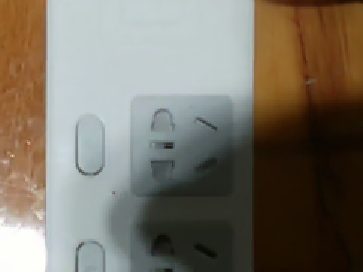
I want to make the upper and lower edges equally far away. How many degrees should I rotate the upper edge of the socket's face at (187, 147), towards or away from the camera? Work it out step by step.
Normal (right, down, forward): (0.18, -0.14, -0.97)
Result: Turn it towards the camera by 7°

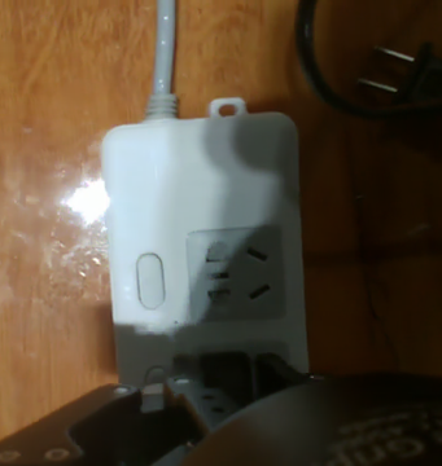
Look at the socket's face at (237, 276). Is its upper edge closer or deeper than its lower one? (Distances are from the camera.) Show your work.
Normal (right, down, forward): (0.12, 0.09, -0.99)
Result: Closer

